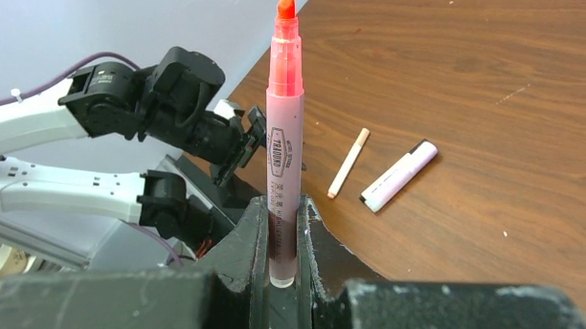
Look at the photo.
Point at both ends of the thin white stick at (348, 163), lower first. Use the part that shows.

(329, 197) and (367, 129)

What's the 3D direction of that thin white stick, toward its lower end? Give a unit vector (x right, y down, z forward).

x=-0.49, y=0.84, z=-0.24

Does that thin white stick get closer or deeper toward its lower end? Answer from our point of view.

Closer

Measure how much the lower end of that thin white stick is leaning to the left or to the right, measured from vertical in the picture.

29° to the left

